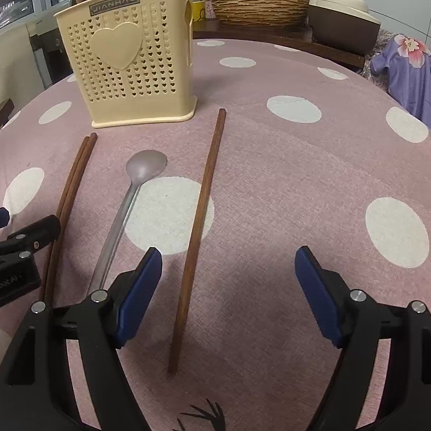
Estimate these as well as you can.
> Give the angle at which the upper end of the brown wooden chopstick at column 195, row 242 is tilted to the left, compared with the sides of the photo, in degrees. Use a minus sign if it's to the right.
-11
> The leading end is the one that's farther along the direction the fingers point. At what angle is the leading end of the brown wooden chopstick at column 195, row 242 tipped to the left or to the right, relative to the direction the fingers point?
7° right
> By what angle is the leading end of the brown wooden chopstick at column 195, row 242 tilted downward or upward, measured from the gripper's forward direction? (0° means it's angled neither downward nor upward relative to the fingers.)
35° up
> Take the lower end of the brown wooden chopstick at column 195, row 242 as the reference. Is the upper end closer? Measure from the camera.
no
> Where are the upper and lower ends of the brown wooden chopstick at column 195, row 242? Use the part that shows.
column 223, row 108 and column 172, row 373
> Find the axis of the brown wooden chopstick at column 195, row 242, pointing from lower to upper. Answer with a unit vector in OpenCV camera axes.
[0.13, -0.83, 0.54]
